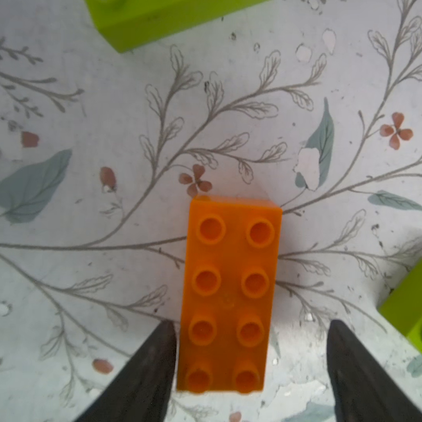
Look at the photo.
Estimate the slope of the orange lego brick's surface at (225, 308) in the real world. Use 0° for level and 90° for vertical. 2°
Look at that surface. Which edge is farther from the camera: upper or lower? lower
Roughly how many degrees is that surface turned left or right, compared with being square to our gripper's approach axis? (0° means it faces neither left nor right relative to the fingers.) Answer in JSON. {"direction": "right", "degrees": 7}
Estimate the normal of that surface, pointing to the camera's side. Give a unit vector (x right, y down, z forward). [-0.05, 0.14, -0.99]
